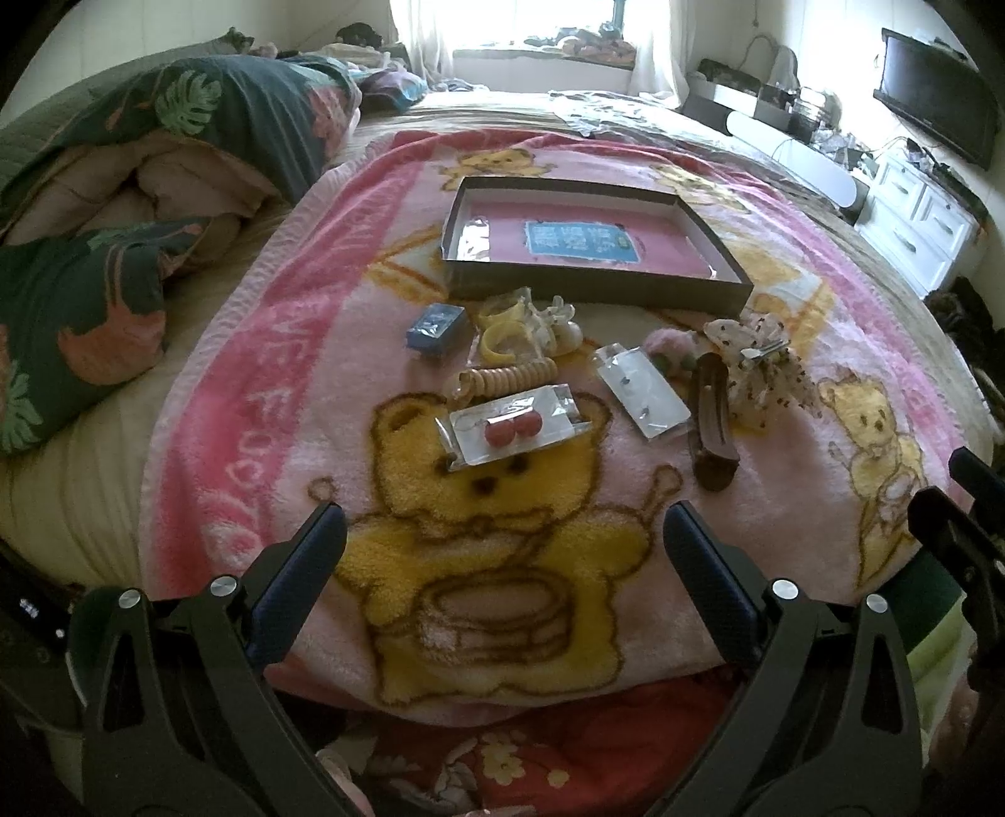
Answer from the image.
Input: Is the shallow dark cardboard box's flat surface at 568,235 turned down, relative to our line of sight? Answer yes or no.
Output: no
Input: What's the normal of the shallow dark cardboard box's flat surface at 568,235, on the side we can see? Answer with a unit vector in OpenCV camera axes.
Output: [0.02, -0.59, -0.81]
